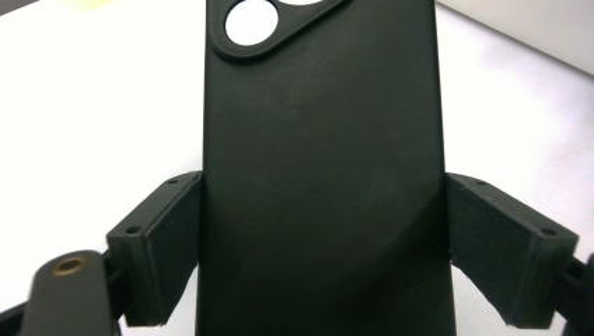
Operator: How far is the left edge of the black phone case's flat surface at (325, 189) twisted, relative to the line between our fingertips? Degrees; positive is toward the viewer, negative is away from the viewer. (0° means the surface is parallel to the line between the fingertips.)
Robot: -5
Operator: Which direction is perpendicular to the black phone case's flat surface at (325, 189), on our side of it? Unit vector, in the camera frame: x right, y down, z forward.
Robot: (-0.09, -0.05, -0.99)
